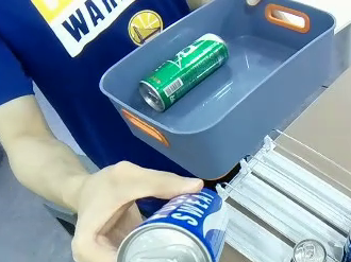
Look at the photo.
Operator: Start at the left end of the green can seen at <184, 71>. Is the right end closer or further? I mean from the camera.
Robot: further
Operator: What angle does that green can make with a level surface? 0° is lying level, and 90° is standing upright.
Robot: 3°
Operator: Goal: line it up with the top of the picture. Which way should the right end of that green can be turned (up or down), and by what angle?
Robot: turn it 37° down
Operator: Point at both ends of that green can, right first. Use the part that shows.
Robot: <224, 42> and <145, 101>
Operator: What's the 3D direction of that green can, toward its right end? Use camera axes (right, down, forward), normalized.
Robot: x=0.72, y=-0.62, z=0.30
